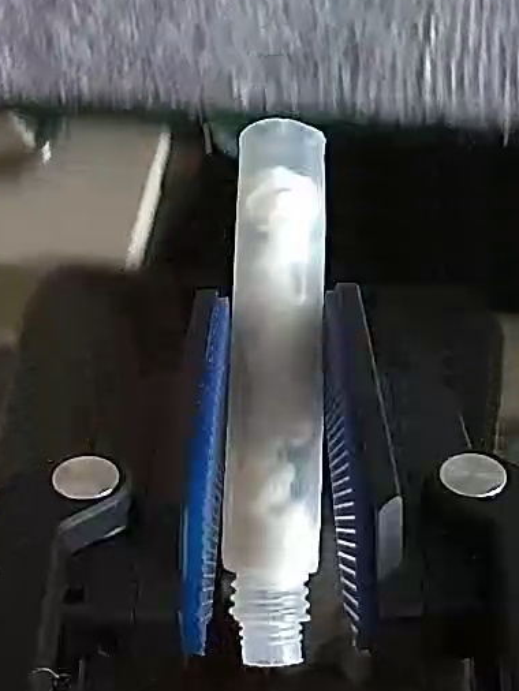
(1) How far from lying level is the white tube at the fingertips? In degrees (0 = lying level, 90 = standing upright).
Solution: 0°
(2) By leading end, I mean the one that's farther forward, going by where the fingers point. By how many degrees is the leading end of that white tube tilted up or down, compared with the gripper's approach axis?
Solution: 43° up
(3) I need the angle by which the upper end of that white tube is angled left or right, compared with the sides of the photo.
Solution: 3° right
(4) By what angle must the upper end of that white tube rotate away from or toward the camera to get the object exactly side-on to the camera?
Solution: turn it 14° toward the camera
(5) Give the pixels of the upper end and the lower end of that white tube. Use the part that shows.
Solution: column 291, row 120 and column 262, row 666
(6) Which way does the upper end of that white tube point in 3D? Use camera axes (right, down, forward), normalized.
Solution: [0.06, -0.96, 0.28]
